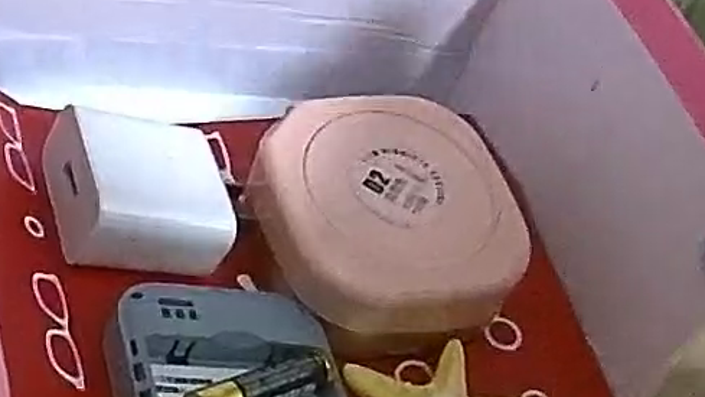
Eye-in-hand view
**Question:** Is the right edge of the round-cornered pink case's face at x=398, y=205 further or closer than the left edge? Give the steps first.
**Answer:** Normal (right, down, forward): (0.29, -0.60, -0.75)
Result: further

